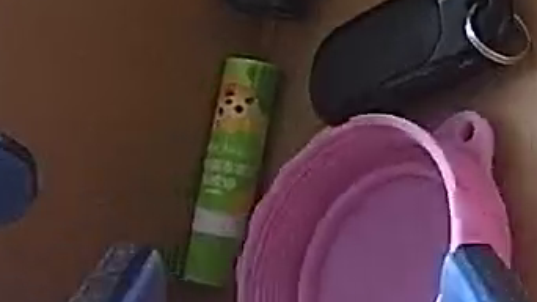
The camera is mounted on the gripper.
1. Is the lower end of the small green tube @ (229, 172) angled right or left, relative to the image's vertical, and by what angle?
13° left
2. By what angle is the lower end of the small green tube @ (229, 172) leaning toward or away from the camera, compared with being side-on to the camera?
2° toward the camera
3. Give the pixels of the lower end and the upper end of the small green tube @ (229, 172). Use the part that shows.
(202, 288) and (256, 56)
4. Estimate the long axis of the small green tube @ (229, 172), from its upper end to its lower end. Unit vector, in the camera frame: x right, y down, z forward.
(-0.22, 0.97, -0.05)
